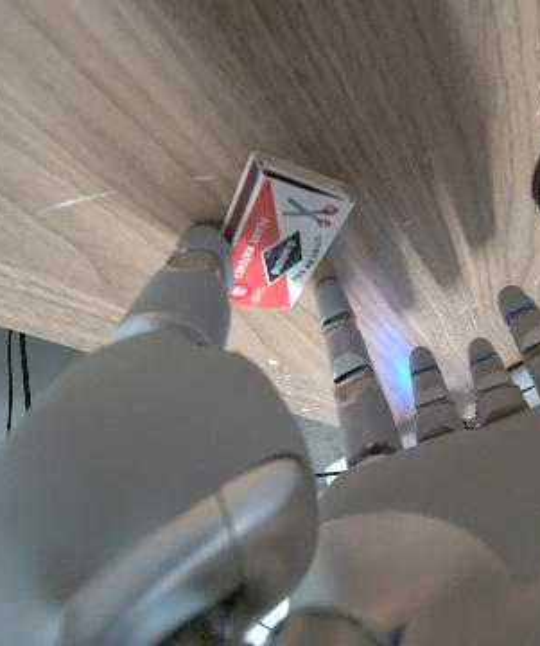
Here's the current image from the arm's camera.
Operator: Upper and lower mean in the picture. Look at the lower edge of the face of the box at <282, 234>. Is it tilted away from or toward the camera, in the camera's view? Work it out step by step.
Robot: Normal (right, down, forward): [0.19, 0.60, -0.78]
Result: Away from the camera
